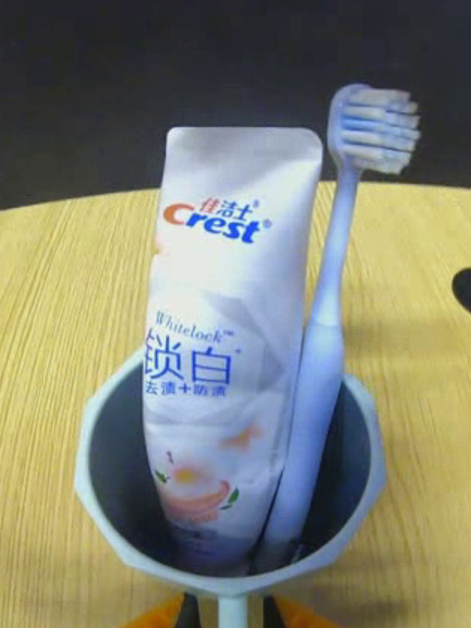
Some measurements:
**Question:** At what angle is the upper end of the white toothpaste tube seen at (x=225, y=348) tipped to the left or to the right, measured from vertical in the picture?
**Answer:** 4° to the right

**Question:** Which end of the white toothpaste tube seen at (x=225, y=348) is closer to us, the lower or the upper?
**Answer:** The upper end

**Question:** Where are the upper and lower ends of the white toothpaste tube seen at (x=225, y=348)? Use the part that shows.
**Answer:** (x=240, y=123) and (x=209, y=574)

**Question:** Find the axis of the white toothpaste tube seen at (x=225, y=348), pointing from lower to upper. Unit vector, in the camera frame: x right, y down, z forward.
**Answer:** (0.06, -0.97, -0.24)

